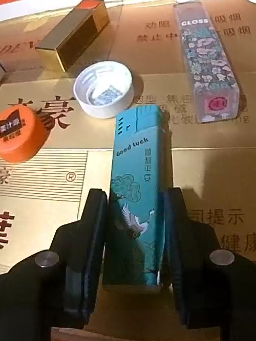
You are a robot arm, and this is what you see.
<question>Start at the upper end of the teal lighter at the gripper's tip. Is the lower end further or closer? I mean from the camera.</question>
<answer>Closer.</answer>
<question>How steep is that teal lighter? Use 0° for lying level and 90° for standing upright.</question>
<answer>1 degree.</answer>
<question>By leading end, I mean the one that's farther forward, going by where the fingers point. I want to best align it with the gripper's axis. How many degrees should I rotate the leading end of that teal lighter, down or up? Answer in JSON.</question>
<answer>{"turn": "down", "degrees": 39}</answer>
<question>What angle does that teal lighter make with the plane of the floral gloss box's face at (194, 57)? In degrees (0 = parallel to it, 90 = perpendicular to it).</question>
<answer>4 degrees.</answer>
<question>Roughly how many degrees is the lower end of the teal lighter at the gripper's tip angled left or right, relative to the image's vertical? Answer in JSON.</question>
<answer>{"direction": "left", "degrees": 3}</answer>
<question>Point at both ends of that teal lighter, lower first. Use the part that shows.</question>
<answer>(132, 289) and (142, 104)</answer>
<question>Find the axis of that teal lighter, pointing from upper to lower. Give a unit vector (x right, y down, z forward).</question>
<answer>x=-0.07, y=0.90, z=-0.44</answer>
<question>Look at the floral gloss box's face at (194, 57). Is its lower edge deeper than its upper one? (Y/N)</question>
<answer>N</answer>
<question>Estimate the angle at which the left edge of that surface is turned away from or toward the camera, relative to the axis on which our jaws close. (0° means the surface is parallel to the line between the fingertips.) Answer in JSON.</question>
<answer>{"direction": "away", "degrees": 11}</answer>
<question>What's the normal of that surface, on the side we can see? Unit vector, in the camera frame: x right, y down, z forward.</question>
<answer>x=-0.22, y=-0.50, z=-0.84</answer>
